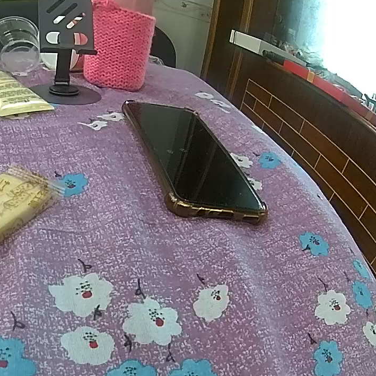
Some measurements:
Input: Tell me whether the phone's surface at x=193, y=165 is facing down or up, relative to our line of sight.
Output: Up.
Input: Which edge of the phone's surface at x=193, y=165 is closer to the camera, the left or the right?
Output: Left.
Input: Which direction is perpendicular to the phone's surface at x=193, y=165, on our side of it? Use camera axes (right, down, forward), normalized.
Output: (0.29, -0.79, -0.54)
